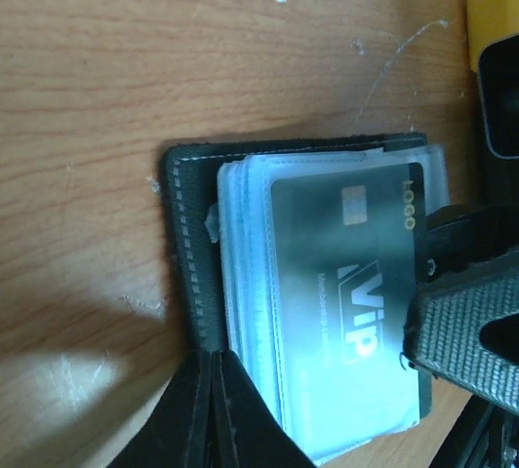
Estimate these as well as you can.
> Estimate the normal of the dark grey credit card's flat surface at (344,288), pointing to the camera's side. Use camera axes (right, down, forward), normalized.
(0.57, 0.04, -0.82)
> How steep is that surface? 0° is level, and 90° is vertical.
13°.
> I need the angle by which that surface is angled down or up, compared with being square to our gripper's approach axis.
Up by 22°.
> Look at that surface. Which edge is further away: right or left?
The right edge.
